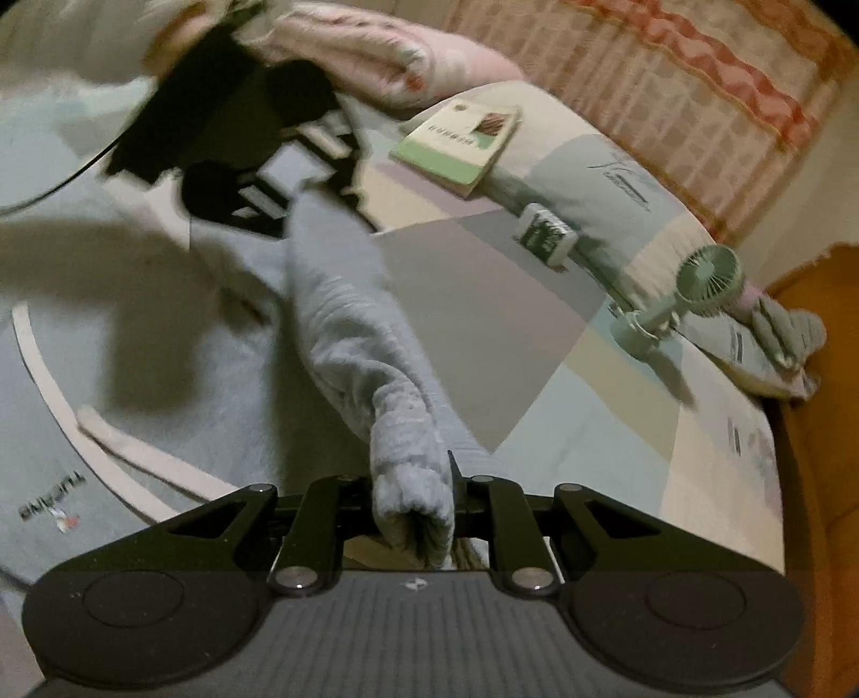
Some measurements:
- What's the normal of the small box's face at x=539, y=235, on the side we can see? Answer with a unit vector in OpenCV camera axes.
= (-0.66, 0.22, -0.72)
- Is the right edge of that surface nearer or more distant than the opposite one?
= nearer
